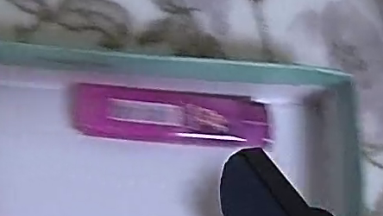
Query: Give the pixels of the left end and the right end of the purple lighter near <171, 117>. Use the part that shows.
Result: <71, 107> and <272, 123>
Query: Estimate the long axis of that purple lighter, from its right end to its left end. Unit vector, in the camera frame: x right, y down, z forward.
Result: x=-0.95, y=-0.09, z=-0.30
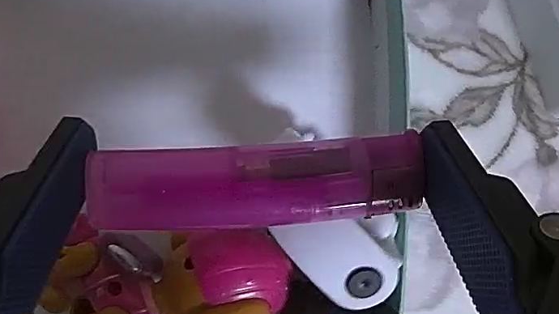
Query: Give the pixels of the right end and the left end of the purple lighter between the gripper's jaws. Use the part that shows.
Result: <426, 165> and <84, 195>
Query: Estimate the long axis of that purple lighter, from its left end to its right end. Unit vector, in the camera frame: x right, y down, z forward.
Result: x=0.99, y=-0.09, z=0.12
